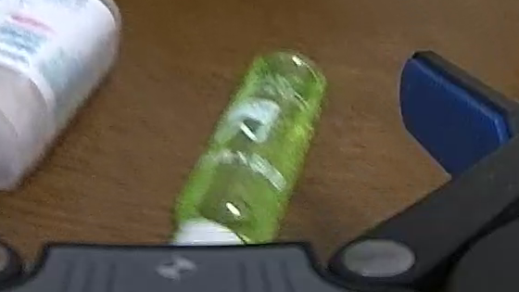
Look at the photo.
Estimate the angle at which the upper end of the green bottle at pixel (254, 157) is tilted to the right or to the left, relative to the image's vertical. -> 25 degrees to the right.
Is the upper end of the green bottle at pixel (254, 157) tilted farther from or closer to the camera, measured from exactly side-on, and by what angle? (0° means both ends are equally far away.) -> 45 degrees farther from the camera.
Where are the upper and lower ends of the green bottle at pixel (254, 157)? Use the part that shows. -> (299, 54) and (206, 258)
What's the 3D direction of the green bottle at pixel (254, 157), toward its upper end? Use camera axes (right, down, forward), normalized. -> x=0.29, y=-0.66, z=0.70
